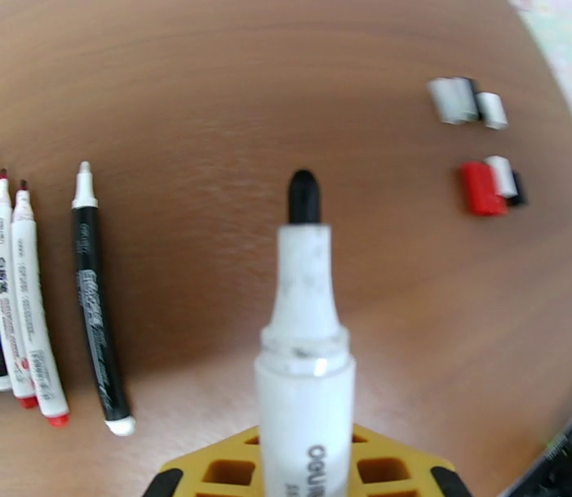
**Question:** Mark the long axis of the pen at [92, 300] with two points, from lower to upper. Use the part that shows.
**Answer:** [124, 435] and [85, 162]

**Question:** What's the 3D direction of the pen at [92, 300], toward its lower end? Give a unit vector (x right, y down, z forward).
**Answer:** x=0.17, y=0.98, z=-0.11

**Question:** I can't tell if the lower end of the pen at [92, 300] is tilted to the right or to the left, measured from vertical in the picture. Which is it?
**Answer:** to the right

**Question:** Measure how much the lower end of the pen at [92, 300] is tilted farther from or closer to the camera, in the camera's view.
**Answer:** closer to the camera by 3°

